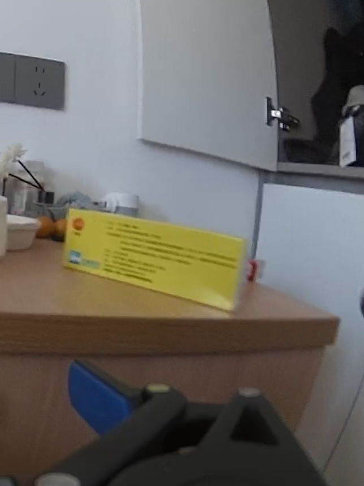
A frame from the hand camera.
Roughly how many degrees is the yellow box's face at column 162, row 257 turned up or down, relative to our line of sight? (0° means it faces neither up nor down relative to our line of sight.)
down by 4°
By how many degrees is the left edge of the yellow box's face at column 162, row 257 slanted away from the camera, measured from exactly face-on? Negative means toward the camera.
22
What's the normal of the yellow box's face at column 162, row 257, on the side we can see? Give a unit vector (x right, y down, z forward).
[-0.33, 0.04, -0.94]
